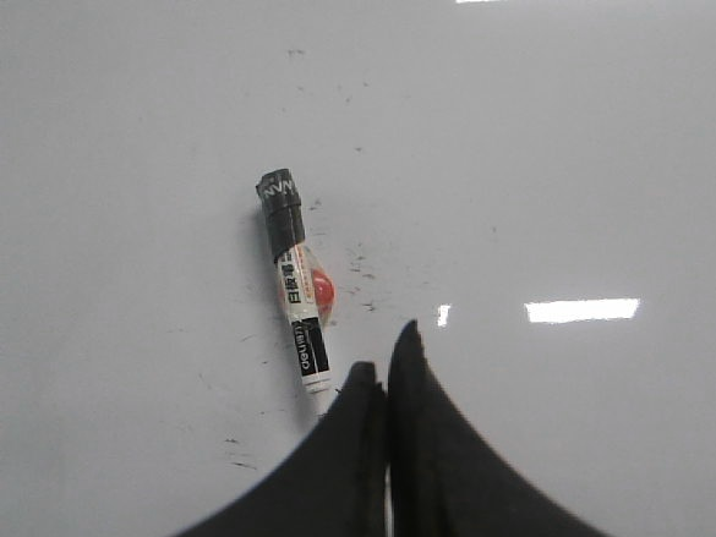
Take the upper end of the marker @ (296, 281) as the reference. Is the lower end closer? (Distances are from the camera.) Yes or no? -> yes
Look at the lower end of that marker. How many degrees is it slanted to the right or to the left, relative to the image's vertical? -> 11° right
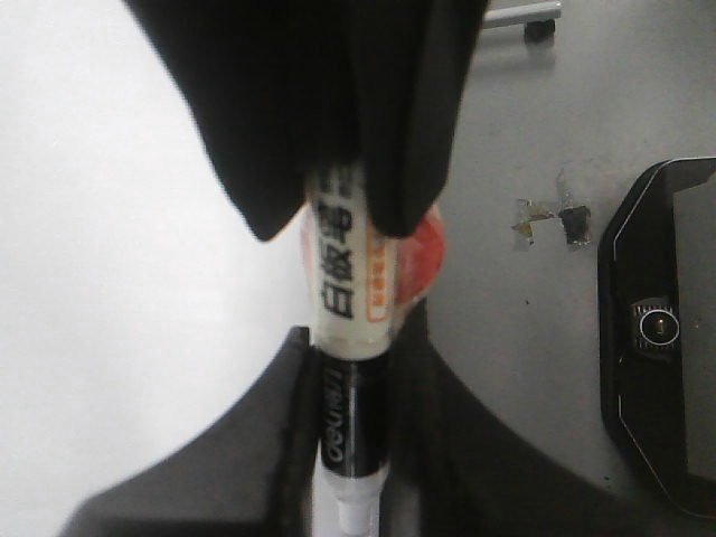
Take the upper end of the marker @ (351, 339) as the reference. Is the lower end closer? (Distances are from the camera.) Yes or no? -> no
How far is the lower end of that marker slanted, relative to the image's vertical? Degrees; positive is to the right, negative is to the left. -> 1
